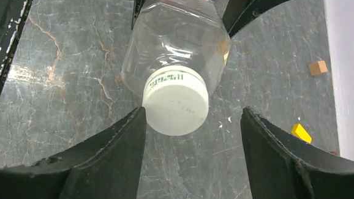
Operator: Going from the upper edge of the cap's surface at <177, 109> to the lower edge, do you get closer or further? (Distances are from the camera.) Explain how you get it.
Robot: Normal (right, down, forward): (0.02, 0.52, -0.85)
Result: further
